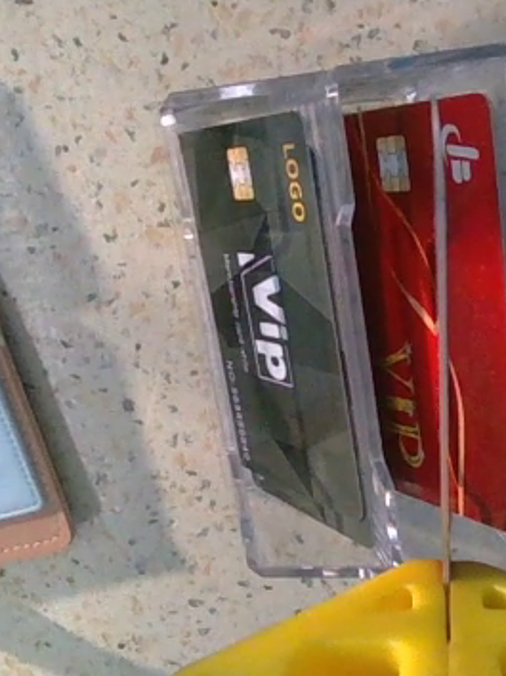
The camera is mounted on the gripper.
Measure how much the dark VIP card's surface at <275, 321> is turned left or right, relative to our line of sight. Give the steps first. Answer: Normal (right, down, forward): [-0.85, 0.26, -0.46]
Result: Left by 60 degrees.
